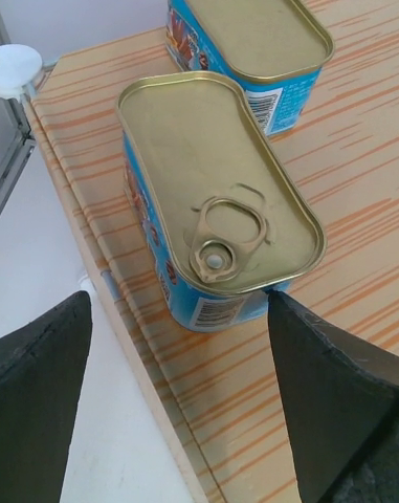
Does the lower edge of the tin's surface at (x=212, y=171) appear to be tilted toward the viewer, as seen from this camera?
yes

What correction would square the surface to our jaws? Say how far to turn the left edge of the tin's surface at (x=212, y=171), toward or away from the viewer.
turn it 2° away from the viewer

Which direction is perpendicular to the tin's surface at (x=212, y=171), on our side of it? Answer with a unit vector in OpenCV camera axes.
x=0.06, y=-0.42, z=-0.91

